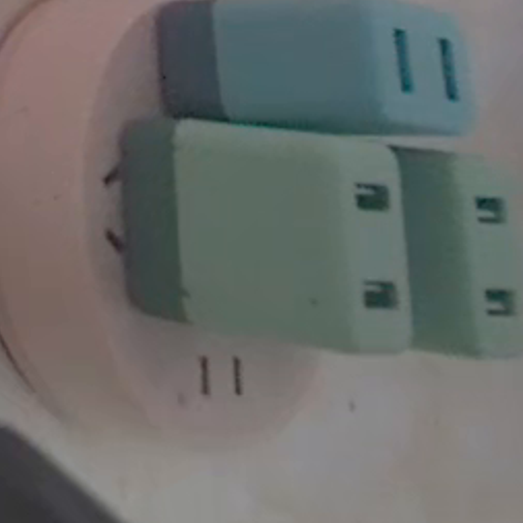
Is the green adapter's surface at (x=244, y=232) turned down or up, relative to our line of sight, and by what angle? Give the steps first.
Normal (right, down, forward): [-0.45, 0.05, -0.89]
Result: down by 2°
